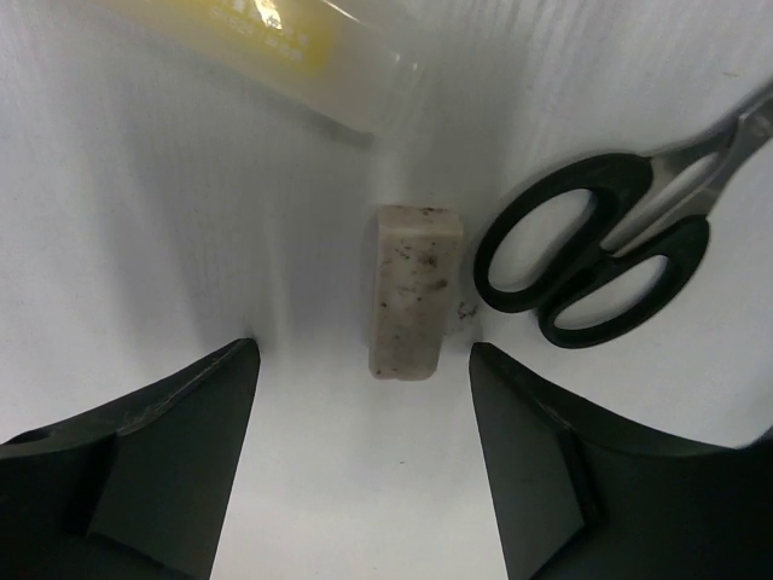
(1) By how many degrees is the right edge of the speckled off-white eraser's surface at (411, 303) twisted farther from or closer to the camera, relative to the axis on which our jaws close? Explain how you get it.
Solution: Normal (right, down, forward): [0.01, 0.62, -0.78]
Line between the fingertips: [1.00, 0.00, 0.01]
Result: 0°.
